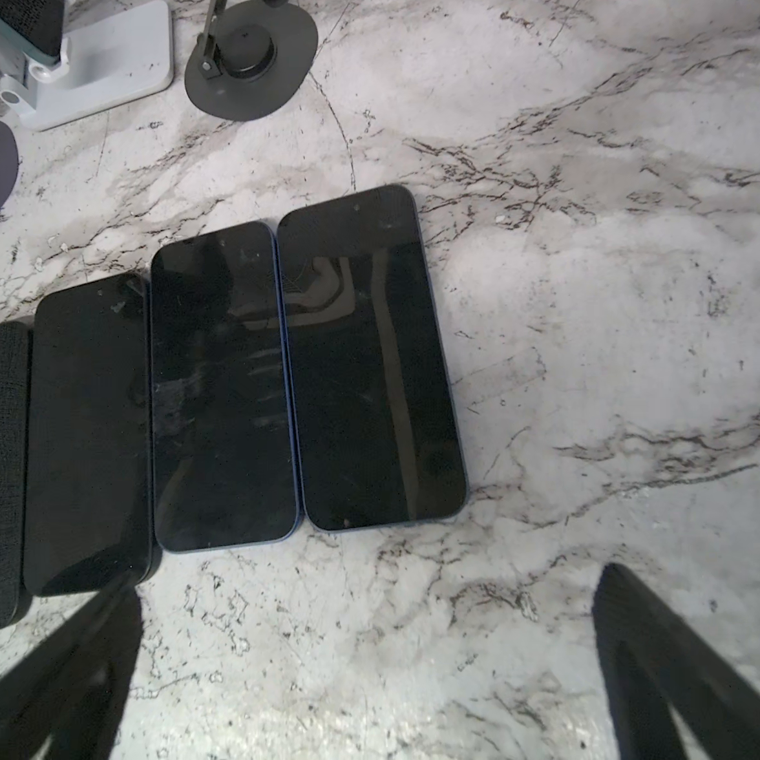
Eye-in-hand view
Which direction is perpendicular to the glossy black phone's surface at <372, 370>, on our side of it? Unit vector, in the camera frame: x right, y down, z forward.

x=-0.13, y=-0.18, z=-0.97

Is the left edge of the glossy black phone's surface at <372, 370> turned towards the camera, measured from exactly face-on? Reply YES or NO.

NO

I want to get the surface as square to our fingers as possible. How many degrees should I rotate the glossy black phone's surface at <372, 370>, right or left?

turn it right by 17 deg

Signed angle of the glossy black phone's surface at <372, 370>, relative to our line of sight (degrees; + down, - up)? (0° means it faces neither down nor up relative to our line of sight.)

-12

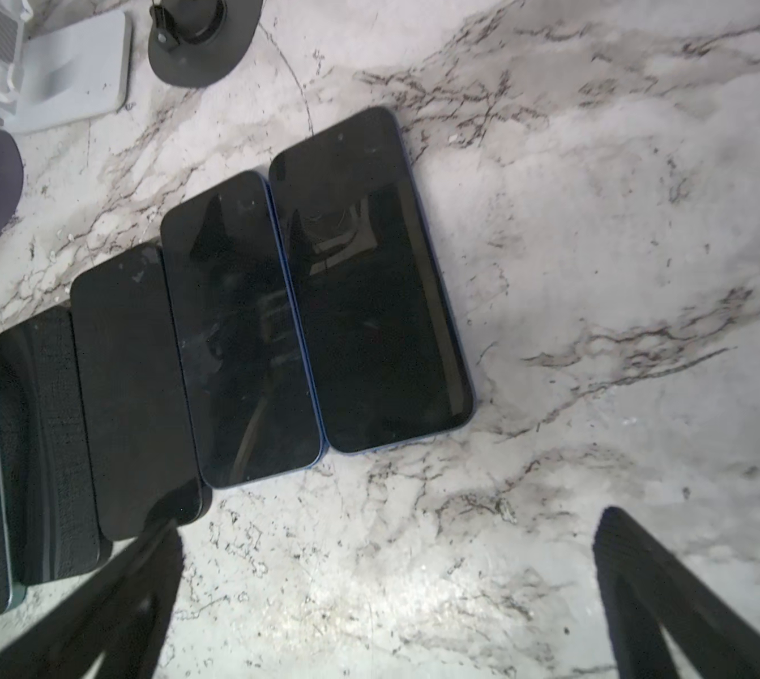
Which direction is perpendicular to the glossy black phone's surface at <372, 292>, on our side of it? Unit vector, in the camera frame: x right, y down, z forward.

x=-0.26, y=-0.07, z=-0.96

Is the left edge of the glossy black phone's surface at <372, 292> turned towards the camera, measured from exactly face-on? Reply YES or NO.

NO

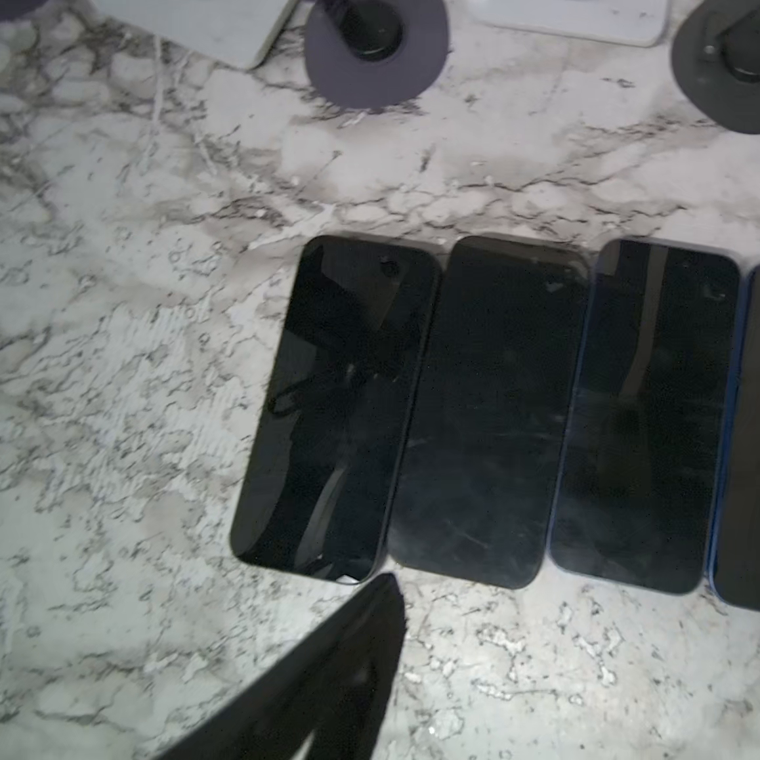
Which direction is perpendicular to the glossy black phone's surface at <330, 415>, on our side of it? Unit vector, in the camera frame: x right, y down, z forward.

x=-0.47, y=-0.11, z=-0.87

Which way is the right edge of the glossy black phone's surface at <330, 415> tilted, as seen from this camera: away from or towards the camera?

towards the camera

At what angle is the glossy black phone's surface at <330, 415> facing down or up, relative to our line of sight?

up by 3 deg

